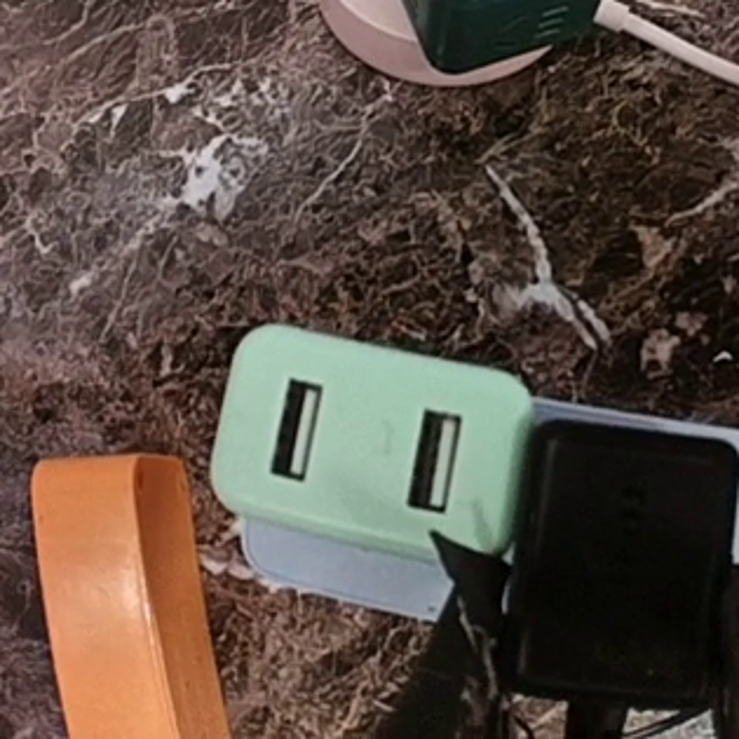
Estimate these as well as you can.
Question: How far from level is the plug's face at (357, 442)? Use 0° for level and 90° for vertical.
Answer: 6°

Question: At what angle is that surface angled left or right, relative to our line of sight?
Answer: left by 9°

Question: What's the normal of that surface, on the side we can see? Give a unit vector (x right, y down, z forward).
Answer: (-0.14, -0.06, -0.99)

